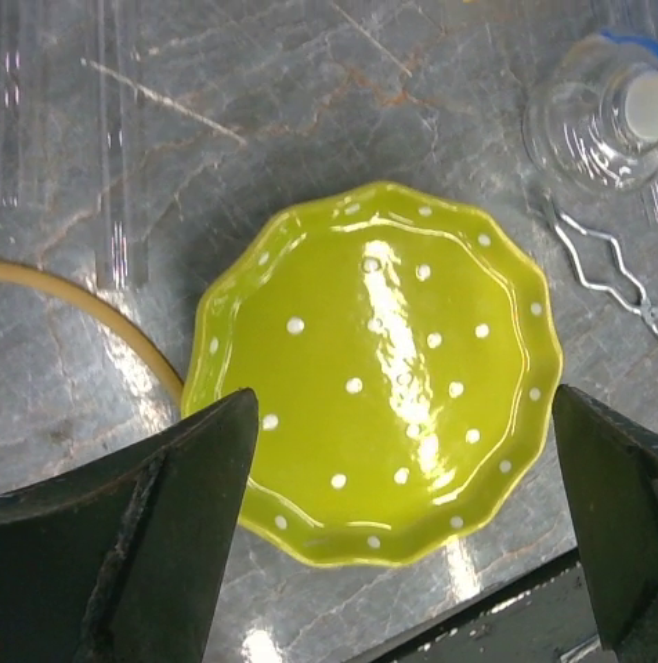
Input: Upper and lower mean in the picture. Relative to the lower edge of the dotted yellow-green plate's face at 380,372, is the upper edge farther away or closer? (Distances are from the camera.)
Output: closer
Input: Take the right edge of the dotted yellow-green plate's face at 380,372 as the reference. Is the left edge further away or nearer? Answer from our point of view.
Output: nearer
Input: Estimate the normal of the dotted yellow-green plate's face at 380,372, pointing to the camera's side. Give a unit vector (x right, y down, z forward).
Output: [0.22, 0.17, -0.96]
